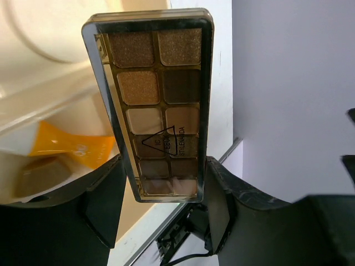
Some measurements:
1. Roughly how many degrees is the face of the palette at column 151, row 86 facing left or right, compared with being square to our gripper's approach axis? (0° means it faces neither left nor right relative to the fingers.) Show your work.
Normal (right, down, forward): [-0.03, 0.65, -0.76]
Fingers: [0.00, -0.77, 0.64]
Result: left by 2°
